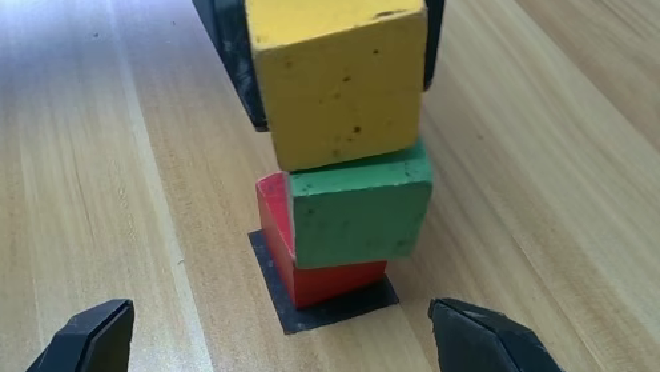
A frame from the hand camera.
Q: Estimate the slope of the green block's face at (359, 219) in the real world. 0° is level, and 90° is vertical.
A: 86°.
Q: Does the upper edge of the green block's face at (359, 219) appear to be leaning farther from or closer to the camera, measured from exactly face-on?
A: Closer to the camera.
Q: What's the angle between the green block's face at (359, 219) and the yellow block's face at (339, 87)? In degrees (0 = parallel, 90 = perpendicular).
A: 5°.
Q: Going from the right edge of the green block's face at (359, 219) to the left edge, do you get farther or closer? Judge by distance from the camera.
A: Closer.
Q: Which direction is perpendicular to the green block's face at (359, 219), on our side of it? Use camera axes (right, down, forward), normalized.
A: (0.13, 0.73, -0.68)
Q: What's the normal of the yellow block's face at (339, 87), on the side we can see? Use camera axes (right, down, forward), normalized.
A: (0.15, 0.66, -0.73)
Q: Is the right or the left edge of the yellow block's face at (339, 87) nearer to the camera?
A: The left edge.
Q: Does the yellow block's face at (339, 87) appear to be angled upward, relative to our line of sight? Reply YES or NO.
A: NO
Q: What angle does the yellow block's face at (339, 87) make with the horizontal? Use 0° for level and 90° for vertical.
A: 82°.
